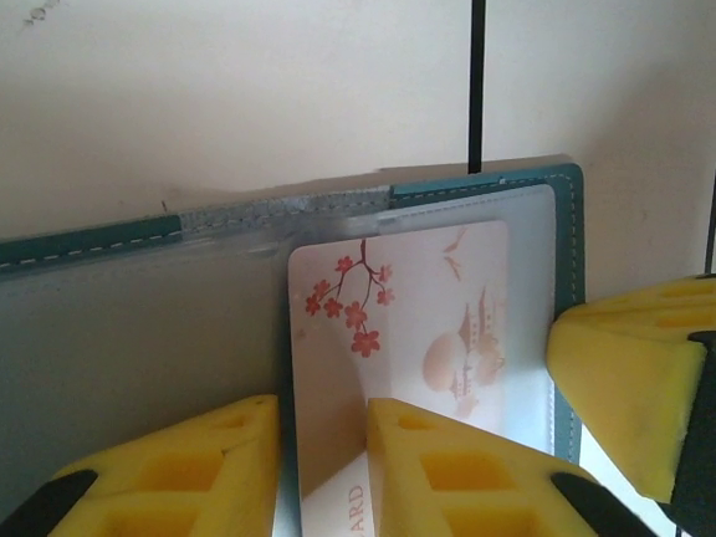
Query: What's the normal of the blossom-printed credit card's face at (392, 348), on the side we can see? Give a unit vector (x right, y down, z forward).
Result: x=0.53, y=0.16, z=-0.83
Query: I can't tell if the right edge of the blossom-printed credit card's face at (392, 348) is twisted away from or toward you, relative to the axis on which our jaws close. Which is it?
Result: away from me
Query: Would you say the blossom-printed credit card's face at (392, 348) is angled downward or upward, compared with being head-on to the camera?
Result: downward
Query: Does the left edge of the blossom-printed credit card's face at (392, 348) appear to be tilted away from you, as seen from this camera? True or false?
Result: false
